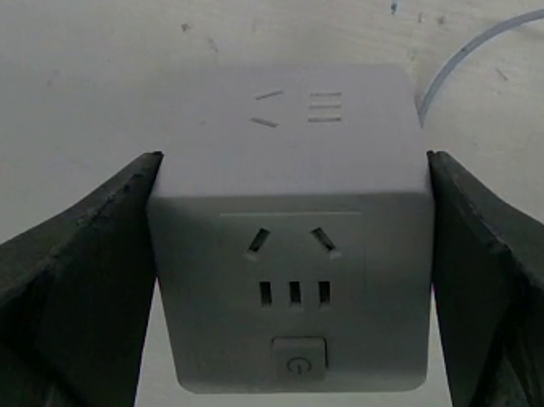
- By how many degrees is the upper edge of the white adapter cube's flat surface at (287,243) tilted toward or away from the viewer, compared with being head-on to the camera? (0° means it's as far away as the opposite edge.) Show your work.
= Normal (right, down, forward): x=-0.07, y=0.55, z=-0.83
Result: Toward by 37°
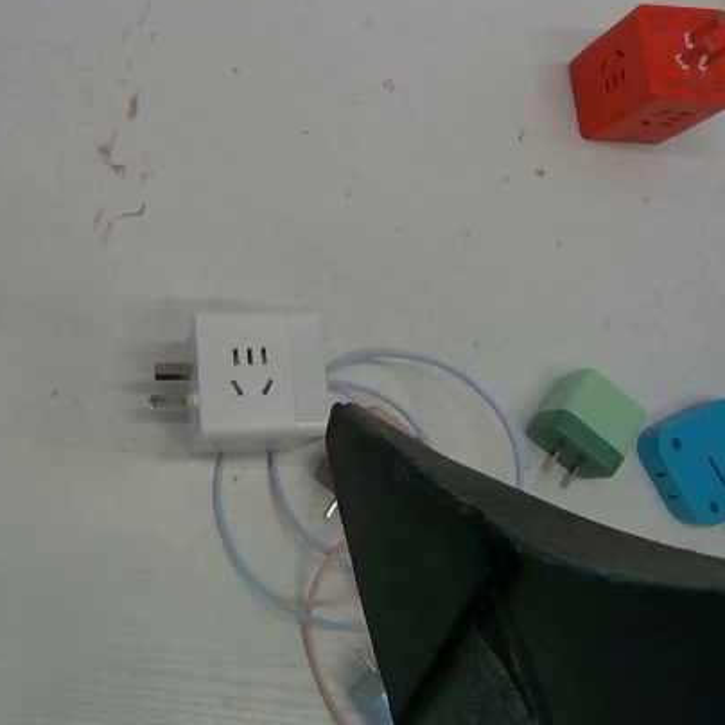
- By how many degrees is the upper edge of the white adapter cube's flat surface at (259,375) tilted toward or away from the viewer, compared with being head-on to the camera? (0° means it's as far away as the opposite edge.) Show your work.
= Normal (right, down, forward): x=0.31, y=-0.23, z=-0.92
Result: Away by 12°
